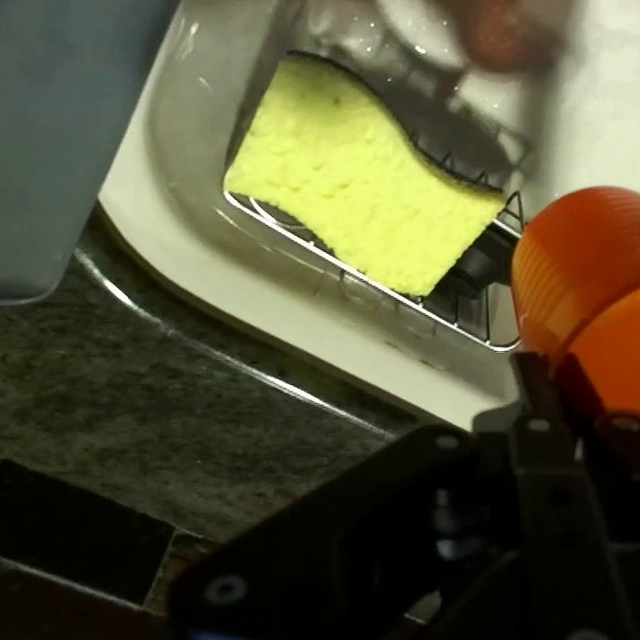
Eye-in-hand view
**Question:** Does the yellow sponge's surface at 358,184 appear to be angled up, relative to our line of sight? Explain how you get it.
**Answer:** Normal (right, down, forward): (-0.15, 0.63, -0.76)
Result: No

